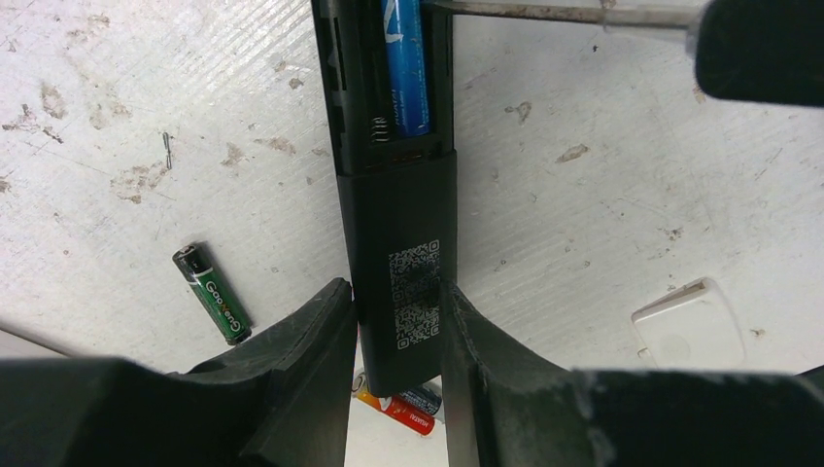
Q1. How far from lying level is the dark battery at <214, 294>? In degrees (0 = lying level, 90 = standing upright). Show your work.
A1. Ends: upper <185, 247>; lower <243, 340>
Axis, lower to upper (right, down, forward): (-0.29, -0.85, -0.44)
Up: (0.02, 0.47, -0.88)
Result: 1 deg.

